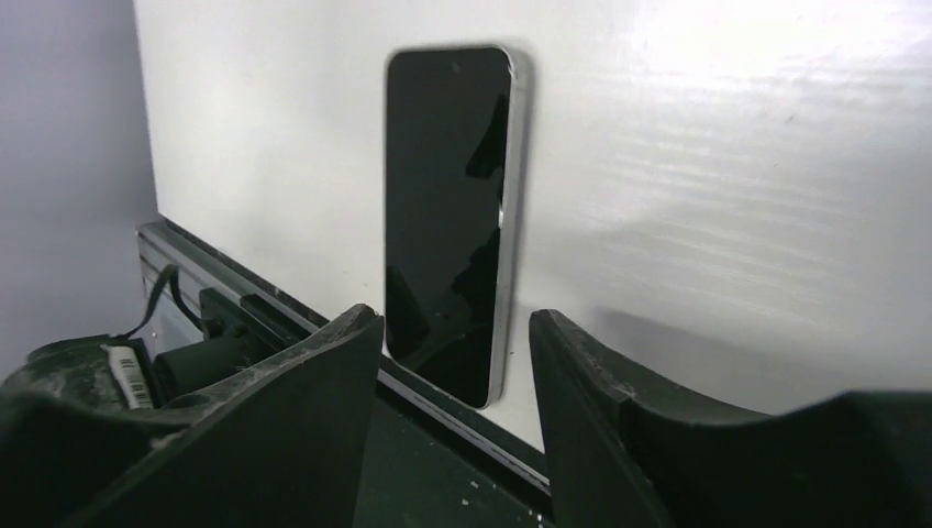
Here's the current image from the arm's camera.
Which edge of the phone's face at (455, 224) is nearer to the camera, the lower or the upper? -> upper
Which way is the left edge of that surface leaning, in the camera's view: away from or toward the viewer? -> away
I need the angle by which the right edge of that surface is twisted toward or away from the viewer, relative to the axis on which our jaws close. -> toward by 43°
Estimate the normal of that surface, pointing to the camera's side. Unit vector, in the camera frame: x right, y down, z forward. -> x=-0.67, y=0.18, z=-0.72
